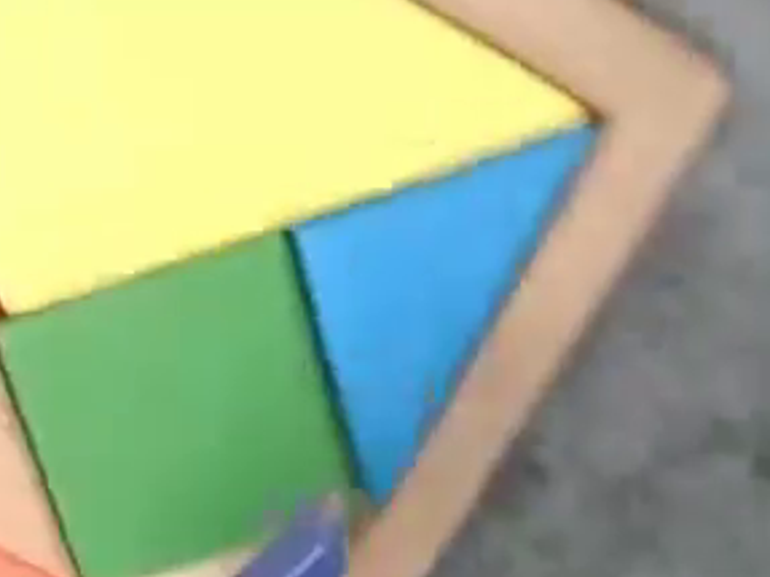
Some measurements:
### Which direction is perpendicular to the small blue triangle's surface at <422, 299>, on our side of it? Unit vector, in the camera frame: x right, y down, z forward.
x=0.21, y=0.15, z=-0.96

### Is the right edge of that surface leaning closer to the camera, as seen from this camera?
no

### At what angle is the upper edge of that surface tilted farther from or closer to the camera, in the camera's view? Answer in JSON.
{"direction": "closer", "degrees": 10}

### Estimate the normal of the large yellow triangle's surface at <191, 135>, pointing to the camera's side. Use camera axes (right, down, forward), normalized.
x=0.19, y=0.14, z=-0.97

